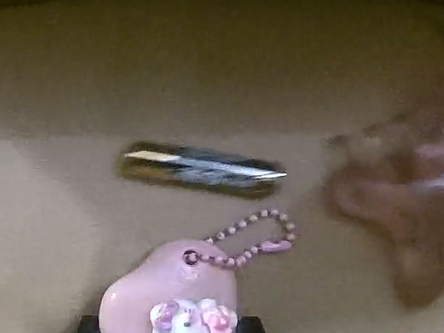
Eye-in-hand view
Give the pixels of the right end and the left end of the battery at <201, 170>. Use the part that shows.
<284, 185> and <118, 156>
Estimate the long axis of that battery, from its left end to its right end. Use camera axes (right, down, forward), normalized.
x=0.98, y=0.17, z=0.09
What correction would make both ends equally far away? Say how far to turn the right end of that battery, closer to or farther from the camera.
turn it closer to the camera by 3°
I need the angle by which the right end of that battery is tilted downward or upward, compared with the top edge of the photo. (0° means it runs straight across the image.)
downward by 10°
